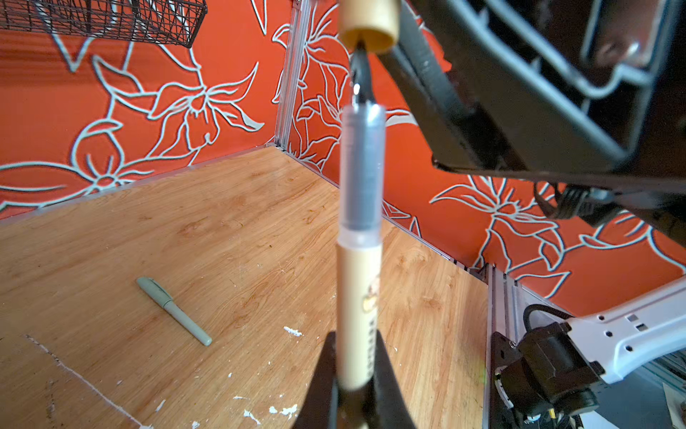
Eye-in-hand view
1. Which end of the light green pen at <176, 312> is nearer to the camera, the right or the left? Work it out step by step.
Ends: right <210, 344>; left <140, 277>
Axis, left to right (right, down, forward): [0.82, 0.53, -0.21]
Result: Right.
